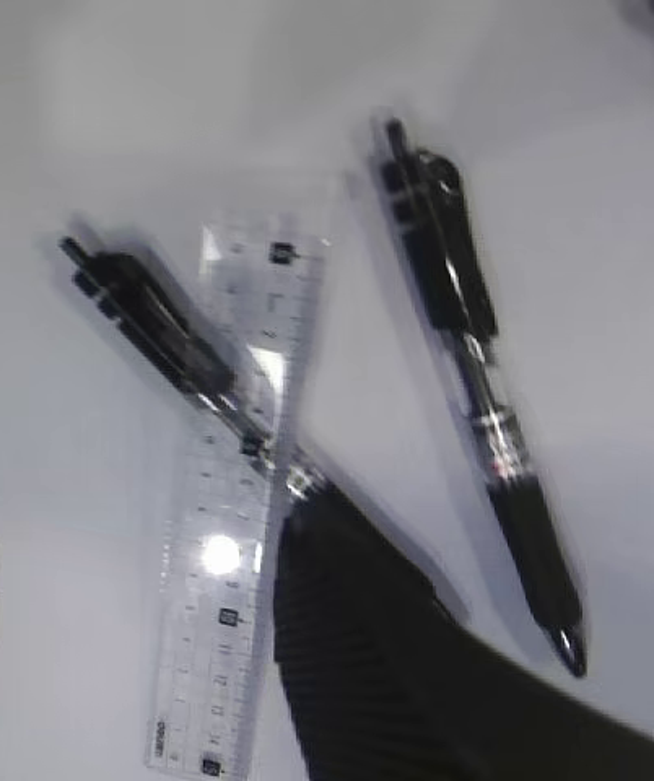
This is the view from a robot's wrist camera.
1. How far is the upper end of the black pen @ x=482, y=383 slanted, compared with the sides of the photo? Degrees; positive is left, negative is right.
17
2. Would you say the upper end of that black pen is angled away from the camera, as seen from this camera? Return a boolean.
False
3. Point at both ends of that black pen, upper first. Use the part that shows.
x=403, y=116 and x=571, y=677
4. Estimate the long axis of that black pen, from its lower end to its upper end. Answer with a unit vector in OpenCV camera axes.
[-0.29, -0.94, -0.20]
